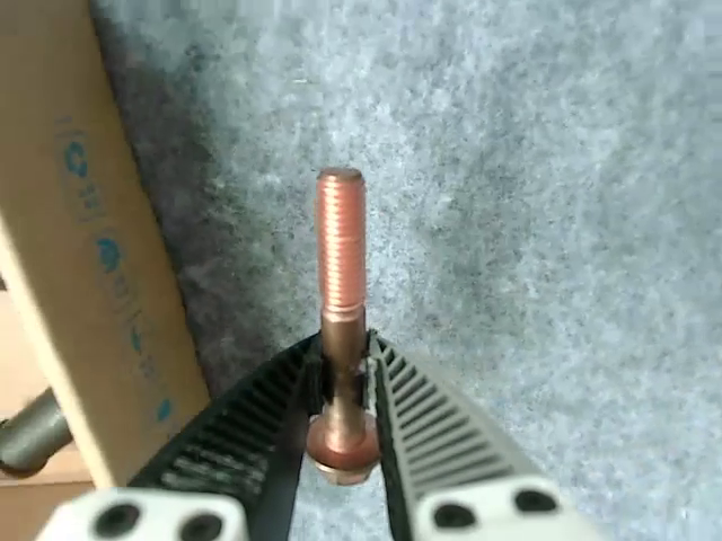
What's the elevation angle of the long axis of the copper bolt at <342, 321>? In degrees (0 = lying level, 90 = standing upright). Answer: 4 degrees
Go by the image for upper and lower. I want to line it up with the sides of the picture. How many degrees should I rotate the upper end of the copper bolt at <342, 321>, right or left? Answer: 0 degrees
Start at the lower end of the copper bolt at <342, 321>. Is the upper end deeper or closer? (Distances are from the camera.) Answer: closer
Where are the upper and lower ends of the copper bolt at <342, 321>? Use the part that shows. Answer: <341, 168> and <343, 484>
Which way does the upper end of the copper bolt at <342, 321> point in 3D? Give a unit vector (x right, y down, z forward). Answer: (0.01, -0.89, -0.46)
